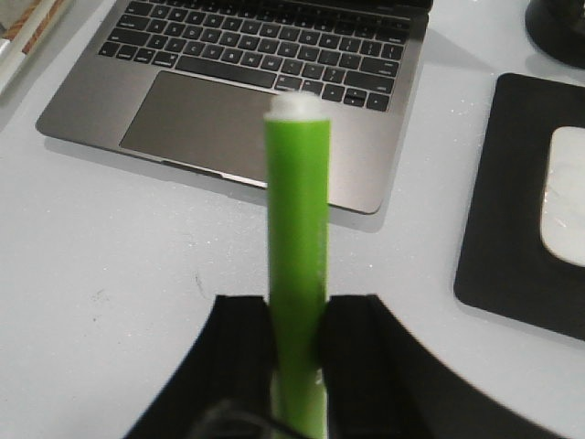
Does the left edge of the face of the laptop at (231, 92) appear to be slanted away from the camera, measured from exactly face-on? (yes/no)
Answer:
Yes
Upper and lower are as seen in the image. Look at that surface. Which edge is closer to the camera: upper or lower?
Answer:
The lower edge
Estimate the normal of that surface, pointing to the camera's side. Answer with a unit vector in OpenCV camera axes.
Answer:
[-0.08, -0.41, -0.91]
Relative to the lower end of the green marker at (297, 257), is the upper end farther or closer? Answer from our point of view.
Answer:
Closer
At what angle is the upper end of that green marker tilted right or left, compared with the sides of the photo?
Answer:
1 degree left
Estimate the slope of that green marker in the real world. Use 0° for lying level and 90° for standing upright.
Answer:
39 degrees
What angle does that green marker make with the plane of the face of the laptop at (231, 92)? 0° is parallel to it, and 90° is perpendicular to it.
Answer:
42 degrees
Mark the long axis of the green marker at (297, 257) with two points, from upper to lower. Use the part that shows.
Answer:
(295, 92) and (299, 438)
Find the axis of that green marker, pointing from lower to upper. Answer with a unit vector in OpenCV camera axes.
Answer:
[-0.02, -0.95, -0.30]
